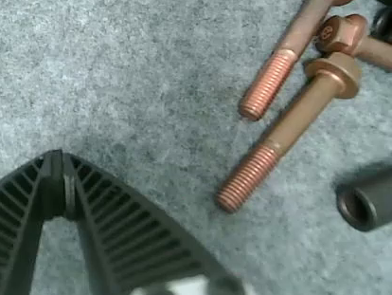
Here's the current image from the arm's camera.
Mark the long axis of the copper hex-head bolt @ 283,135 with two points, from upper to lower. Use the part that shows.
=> 350,56 and 221,207
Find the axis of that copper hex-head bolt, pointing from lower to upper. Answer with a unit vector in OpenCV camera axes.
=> x=0.64, y=-0.72, z=0.27
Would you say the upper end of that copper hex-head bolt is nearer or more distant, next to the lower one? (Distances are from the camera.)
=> more distant
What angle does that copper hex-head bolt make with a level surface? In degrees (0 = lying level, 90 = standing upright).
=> 4 degrees
